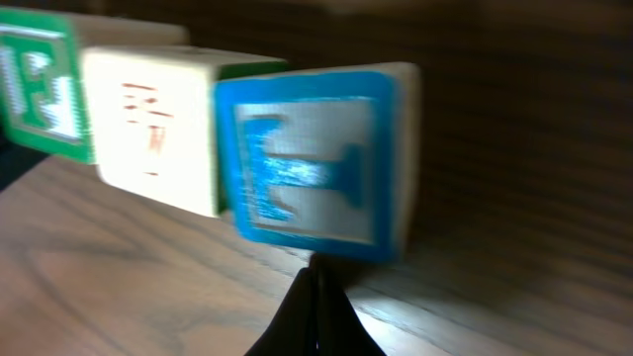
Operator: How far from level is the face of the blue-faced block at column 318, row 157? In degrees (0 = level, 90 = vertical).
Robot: 3°
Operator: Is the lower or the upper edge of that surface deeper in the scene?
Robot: lower
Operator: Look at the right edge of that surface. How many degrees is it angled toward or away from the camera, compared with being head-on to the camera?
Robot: 19° toward
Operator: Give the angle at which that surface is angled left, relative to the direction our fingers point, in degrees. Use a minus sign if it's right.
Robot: 19
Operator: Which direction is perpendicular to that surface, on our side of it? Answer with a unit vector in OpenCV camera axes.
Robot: [-0.32, 0.31, -0.89]
